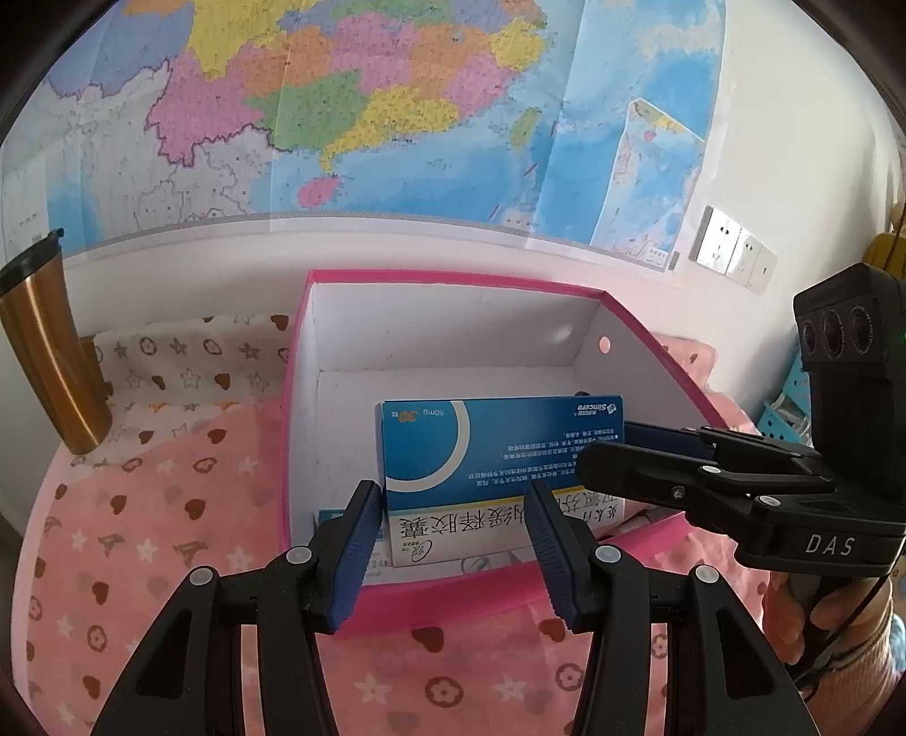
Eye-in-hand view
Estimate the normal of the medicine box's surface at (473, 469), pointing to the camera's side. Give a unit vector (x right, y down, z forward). (0.27, -0.16, -0.95)
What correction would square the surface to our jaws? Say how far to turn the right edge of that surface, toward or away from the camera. Turn it toward the camera by 15°.
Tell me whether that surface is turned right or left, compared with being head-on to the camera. Right.
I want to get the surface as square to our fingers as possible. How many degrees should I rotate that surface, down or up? Turn it down by 20°.
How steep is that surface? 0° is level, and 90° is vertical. 43°.
